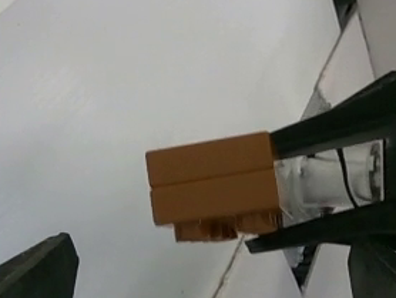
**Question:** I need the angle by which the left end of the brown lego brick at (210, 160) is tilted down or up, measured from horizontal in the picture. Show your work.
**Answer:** Ends: left (147, 170); right (273, 151)
Result: 9 deg down

